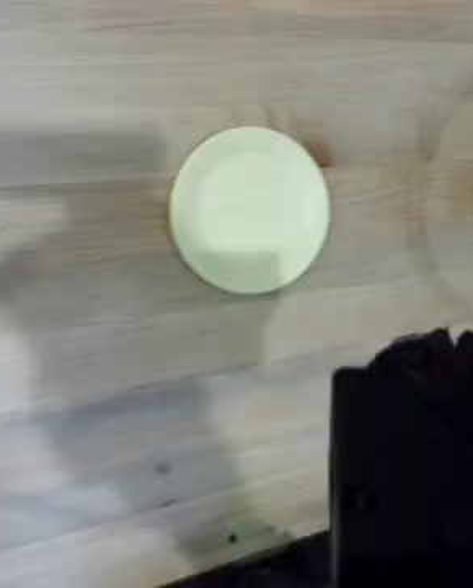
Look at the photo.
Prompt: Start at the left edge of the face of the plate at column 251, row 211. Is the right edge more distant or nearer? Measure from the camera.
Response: more distant

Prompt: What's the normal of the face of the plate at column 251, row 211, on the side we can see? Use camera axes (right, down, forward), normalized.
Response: x=0.24, y=0.16, z=-0.96

